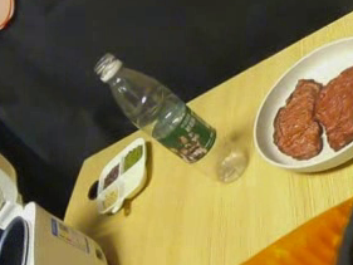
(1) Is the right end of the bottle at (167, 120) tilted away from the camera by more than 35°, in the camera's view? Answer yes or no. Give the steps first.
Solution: Ends: right (240, 176); left (100, 58)
Axis, left to right (right, down, forward): [0.72, 0.62, 0.29]
Result: no
